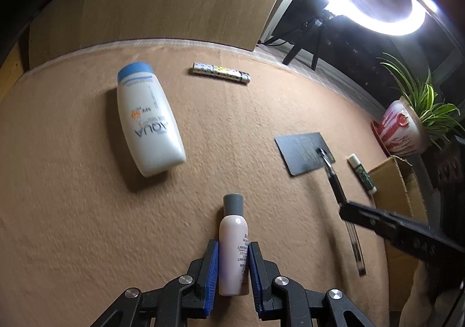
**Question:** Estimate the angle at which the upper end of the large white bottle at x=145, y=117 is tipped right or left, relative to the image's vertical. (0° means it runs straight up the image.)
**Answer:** left by 14°

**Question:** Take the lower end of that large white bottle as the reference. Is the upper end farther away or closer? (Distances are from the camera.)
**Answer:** farther away

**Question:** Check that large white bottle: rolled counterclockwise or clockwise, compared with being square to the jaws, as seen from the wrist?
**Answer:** counterclockwise

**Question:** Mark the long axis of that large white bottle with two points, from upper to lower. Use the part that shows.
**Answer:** x=134, y=62 and x=162, y=172

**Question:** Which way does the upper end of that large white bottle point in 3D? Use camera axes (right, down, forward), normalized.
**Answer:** (-0.41, -0.87, 0.28)

